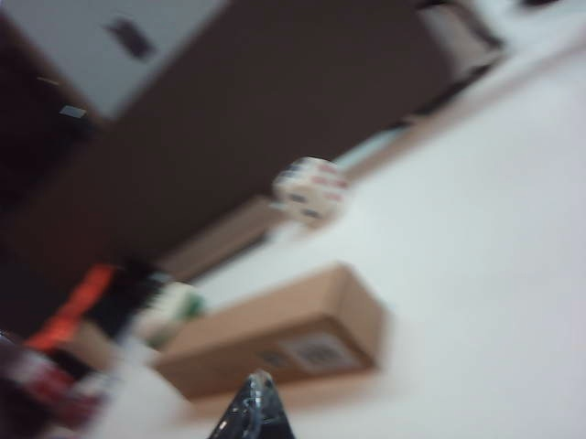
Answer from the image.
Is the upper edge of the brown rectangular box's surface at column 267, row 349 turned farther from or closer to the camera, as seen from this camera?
Closer to the camera

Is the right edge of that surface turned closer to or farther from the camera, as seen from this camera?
Closer to the camera

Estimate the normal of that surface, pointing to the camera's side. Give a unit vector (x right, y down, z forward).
(-0.38, 0.54, -0.75)

